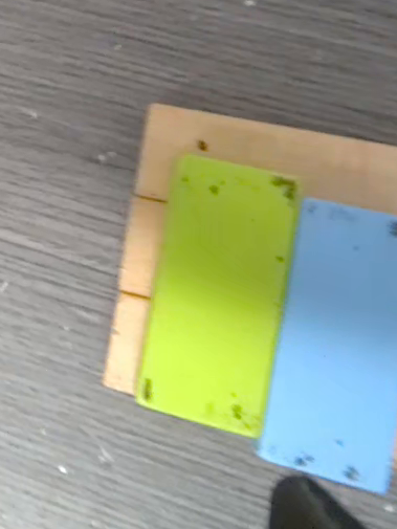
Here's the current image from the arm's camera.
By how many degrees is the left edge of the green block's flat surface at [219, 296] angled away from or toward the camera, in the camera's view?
5 deg toward
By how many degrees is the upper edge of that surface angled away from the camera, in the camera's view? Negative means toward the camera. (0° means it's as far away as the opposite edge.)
-7
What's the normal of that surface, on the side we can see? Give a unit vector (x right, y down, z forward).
(0.06, 0.09, -0.99)
